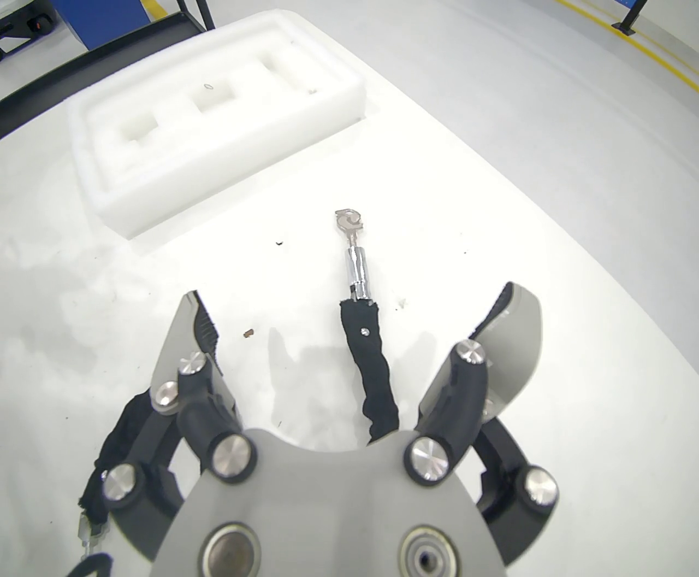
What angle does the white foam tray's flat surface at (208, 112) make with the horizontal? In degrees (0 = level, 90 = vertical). 2°
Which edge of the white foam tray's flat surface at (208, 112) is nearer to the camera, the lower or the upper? the lower edge
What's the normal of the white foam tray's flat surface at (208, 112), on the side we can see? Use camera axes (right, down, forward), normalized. [-0.02, -0.33, -0.94]
